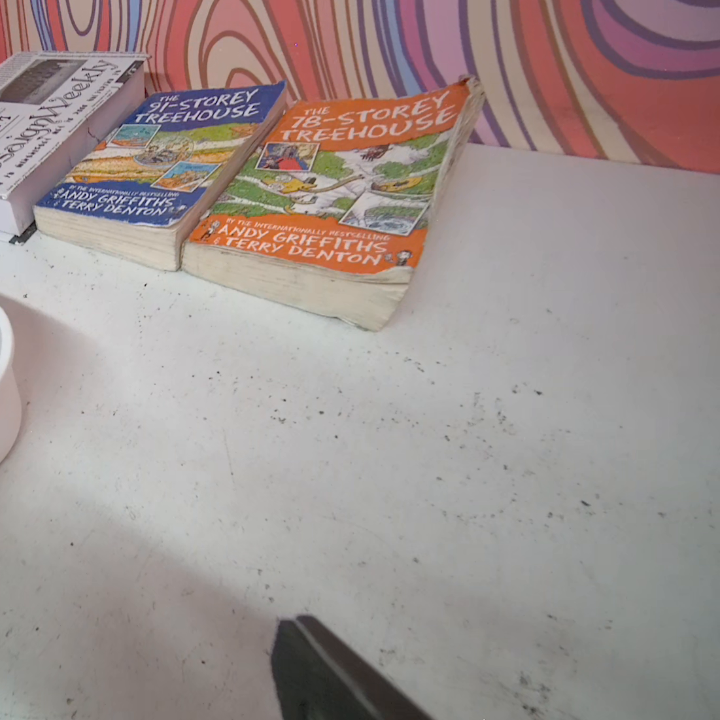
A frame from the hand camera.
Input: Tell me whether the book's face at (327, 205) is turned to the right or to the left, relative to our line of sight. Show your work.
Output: Normal (right, down, forward): (0.20, -0.67, -0.72)
Result: To the right
